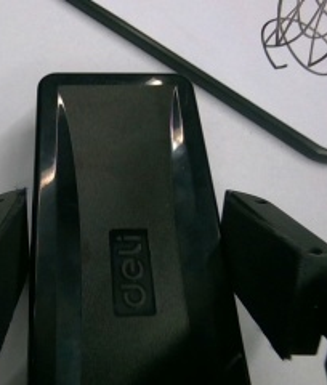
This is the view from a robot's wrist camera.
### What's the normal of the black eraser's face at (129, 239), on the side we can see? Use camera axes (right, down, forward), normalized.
(0.25, -0.39, -0.89)

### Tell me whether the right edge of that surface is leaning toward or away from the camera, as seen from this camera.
Away.

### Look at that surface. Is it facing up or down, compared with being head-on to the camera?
Up.

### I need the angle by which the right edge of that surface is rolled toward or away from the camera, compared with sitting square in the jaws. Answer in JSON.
{"direction": "away", "degrees": 4}

